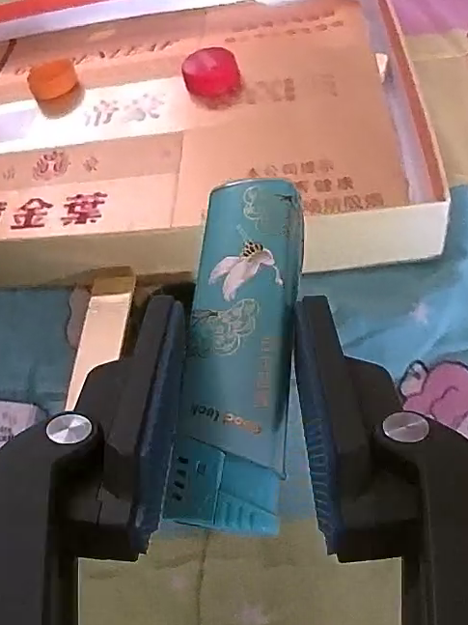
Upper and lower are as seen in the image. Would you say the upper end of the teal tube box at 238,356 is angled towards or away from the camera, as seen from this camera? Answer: away from the camera
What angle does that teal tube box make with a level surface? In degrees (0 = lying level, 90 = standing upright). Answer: 10°
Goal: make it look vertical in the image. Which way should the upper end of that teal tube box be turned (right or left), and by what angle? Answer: turn it left by 5°
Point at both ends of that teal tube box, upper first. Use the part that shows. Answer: 255,177 and 221,532
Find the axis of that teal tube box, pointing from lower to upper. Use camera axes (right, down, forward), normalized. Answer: (0.09, -0.93, 0.37)
